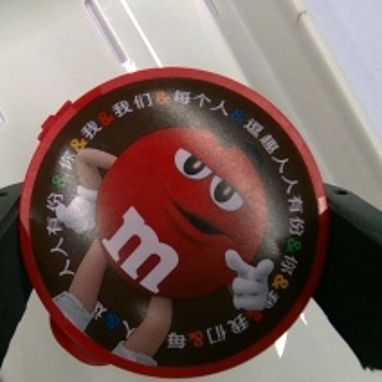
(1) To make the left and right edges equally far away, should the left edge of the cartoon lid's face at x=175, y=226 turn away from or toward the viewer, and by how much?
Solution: Turn it 7 deg away from the viewer.
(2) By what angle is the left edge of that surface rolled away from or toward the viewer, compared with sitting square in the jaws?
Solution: 0 deg.
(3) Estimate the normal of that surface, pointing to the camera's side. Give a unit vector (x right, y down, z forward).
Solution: [0.15, 0.00, -0.99]
